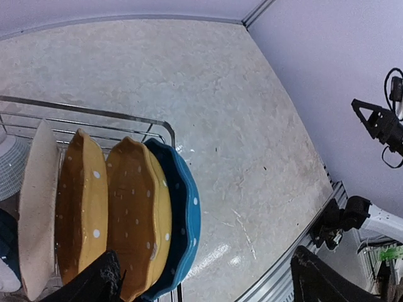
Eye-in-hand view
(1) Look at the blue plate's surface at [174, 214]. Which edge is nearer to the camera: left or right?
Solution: Right
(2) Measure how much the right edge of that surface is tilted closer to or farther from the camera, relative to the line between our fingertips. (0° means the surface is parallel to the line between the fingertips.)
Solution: Closer by 41°
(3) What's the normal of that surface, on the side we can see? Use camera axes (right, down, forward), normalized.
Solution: x=-0.67, y=-0.25, z=-0.70
